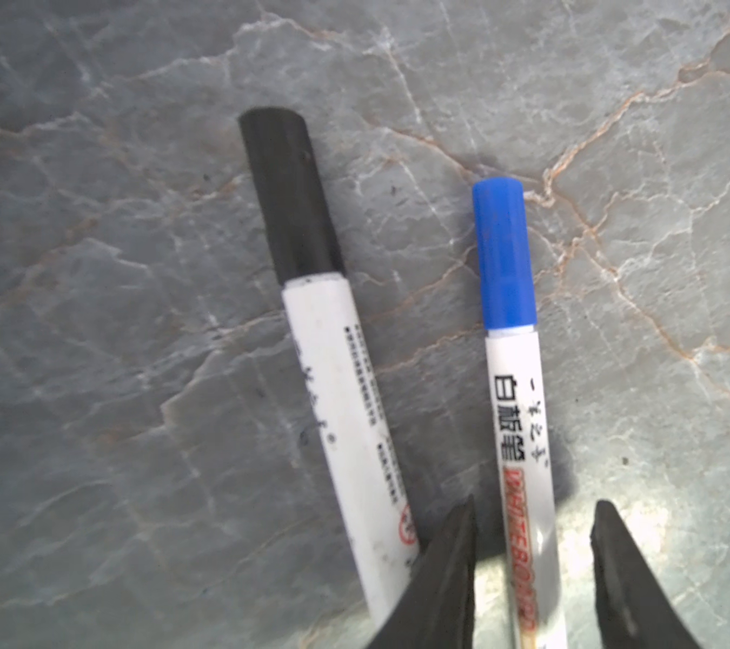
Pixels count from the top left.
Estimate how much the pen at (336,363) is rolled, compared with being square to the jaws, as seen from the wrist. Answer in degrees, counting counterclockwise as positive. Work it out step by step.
Ends: upper (264,107); lower (406,608)
Axis, lower to upper (right, down, forward): x=-0.26, y=-0.96, z=0.03
Fingers: x=0.35, y=-0.46, z=0.82
Result: 16
